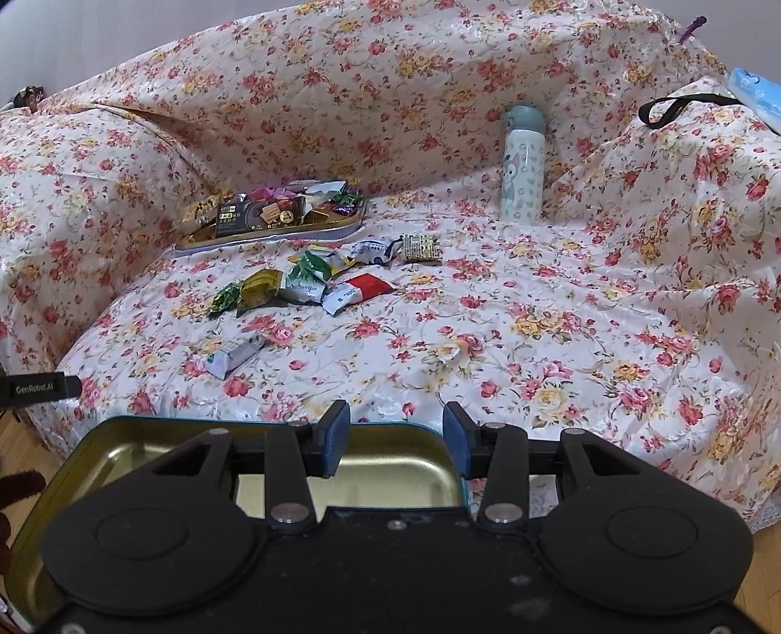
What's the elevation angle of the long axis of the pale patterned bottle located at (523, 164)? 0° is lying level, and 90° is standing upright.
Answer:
68 degrees
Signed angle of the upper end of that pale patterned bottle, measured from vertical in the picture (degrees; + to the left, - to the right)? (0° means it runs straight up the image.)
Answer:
-4
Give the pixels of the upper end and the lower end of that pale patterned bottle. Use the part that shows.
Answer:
(526, 104) and (518, 223)
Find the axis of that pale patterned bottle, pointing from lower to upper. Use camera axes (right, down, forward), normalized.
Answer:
x=0.07, y=-0.96, z=-0.27
